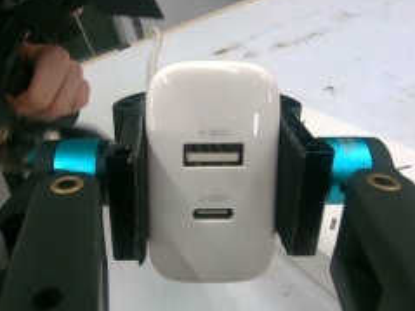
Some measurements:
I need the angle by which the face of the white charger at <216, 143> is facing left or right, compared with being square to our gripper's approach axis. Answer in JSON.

{"direction": "left", "degrees": 3}

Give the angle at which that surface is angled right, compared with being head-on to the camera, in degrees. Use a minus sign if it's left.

4

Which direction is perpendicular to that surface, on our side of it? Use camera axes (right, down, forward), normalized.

[0.04, 0.15, -0.99]

